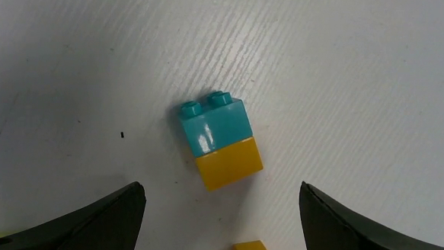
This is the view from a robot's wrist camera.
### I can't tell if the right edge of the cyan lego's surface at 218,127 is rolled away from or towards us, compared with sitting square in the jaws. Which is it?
away

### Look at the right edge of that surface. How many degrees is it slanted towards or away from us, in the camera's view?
away by 12 degrees

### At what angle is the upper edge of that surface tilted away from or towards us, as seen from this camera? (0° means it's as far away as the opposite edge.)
towards by 7 degrees

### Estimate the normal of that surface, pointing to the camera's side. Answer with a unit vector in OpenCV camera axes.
x=0.21, y=0.11, z=-0.97

